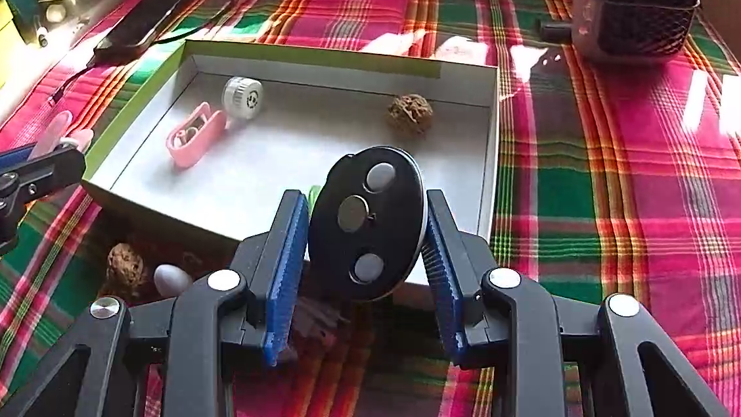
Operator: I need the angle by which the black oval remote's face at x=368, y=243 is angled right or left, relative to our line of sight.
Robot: 28° left.
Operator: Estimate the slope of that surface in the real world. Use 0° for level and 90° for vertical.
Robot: 38°.
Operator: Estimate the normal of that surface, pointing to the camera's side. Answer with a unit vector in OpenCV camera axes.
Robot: [-0.47, -0.02, -0.88]
